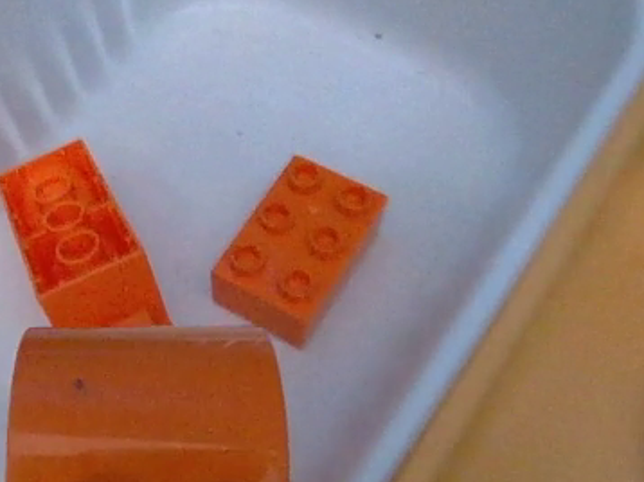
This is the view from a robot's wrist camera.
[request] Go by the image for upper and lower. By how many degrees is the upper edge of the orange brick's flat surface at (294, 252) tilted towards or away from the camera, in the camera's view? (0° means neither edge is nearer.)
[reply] away from the camera by 29 degrees
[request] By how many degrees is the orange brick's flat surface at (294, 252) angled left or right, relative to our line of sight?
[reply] right by 2 degrees
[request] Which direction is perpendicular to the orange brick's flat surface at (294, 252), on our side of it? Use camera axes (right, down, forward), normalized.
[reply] x=0.07, y=-0.50, z=-0.86
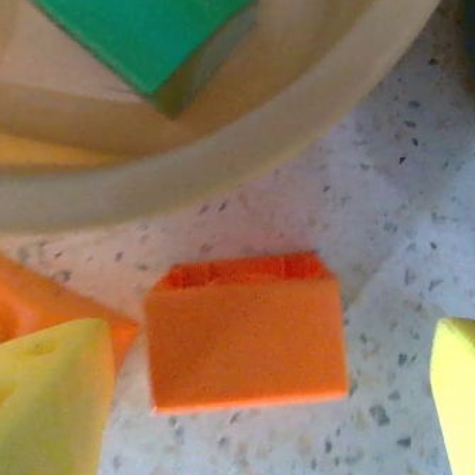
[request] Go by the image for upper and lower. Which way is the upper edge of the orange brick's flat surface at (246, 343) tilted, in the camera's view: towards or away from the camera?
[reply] towards the camera
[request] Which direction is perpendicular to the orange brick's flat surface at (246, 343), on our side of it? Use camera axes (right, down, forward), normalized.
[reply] x=-0.04, y=0.08, z=-1.00
